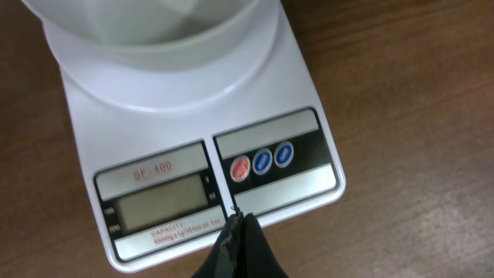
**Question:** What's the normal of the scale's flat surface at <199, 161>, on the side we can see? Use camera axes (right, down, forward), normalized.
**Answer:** [0.08, -0.10, -0.99]

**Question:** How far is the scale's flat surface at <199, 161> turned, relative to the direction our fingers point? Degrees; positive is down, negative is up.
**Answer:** -32

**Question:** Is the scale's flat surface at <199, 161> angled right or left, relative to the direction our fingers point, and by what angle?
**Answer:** 6° right.

